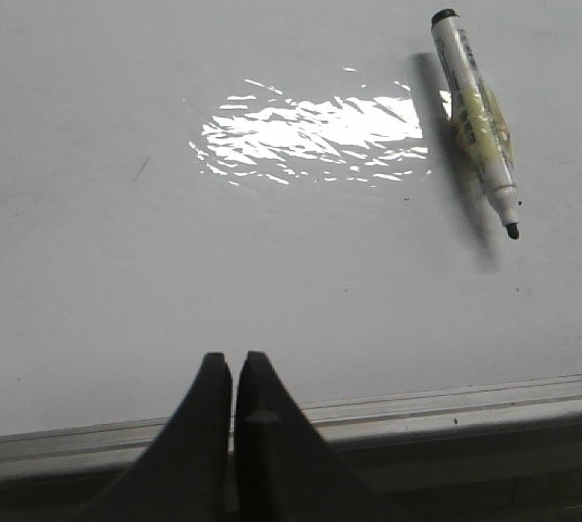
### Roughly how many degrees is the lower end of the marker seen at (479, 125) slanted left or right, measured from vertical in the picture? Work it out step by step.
Ends: lower (517, 238); upper (441, 11)
Result: right by 19°

